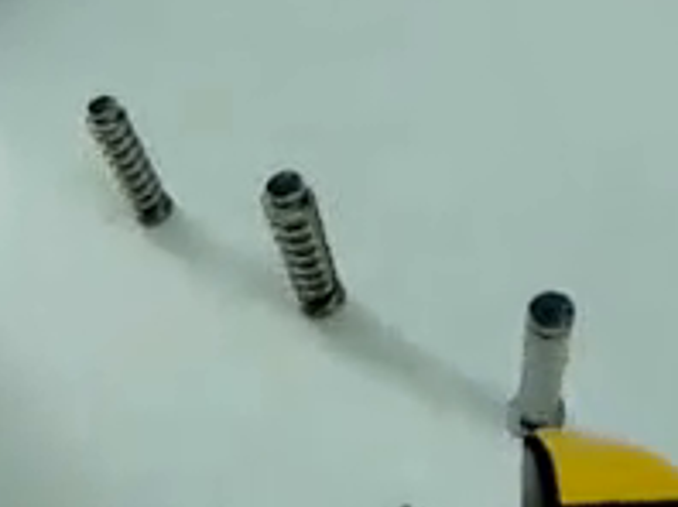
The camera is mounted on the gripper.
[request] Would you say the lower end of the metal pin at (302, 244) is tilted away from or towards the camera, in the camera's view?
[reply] away
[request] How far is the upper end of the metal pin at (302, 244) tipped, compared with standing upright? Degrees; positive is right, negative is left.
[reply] -1
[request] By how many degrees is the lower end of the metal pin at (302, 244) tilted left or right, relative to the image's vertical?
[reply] right by 19°
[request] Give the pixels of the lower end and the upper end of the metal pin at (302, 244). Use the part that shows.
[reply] (327, 314) and (277, 173)
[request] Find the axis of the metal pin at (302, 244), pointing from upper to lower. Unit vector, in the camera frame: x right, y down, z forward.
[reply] [0.19, 0.62, 0.76]
